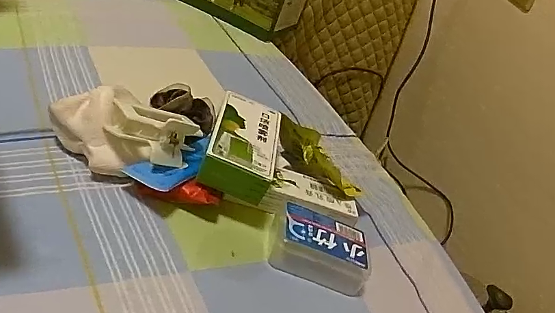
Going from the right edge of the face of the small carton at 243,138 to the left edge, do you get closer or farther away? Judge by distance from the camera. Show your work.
Normal (right, down, forward): [0.41, -0.75, -0.52]
Result: Closer.
